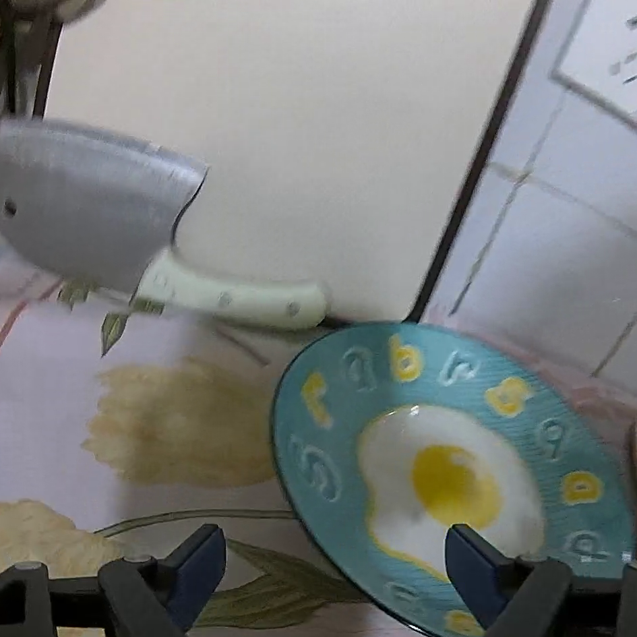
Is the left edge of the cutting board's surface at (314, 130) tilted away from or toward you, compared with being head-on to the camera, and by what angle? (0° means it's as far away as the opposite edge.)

Away from me by 4 deg

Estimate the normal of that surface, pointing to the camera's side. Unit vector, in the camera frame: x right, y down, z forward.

x=-0.06, y=0.41, z=-0.91

